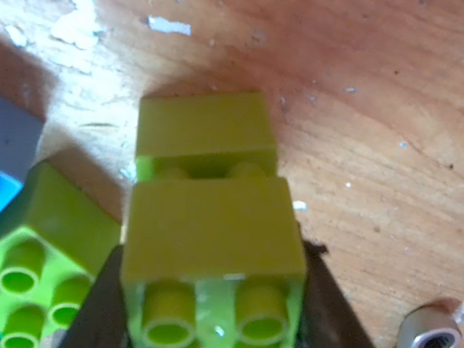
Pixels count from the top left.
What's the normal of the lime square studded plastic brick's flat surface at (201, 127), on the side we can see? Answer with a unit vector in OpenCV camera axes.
[0.00, -0.63, -0.78]

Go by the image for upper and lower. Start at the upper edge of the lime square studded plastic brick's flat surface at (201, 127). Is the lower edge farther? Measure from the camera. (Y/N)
N

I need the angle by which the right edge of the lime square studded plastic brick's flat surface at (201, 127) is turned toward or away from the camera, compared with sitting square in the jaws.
Toward by 2°

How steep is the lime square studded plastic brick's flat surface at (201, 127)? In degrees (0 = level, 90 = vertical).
84°

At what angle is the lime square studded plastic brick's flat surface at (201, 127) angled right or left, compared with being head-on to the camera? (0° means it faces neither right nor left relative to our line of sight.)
Left by 4°

